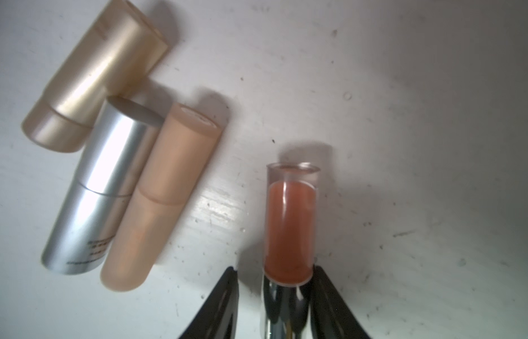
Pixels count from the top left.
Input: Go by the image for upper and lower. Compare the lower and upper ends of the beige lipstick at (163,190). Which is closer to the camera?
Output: the upper end
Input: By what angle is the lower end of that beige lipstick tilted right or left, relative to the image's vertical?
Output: left by 25 deg
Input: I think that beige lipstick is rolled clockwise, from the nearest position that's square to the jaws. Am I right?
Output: yes
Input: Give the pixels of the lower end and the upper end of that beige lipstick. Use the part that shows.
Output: (117,291) and (199,112)
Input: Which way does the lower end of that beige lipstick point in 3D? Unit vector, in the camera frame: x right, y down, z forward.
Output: [-0.51, 0.83, 0.23]
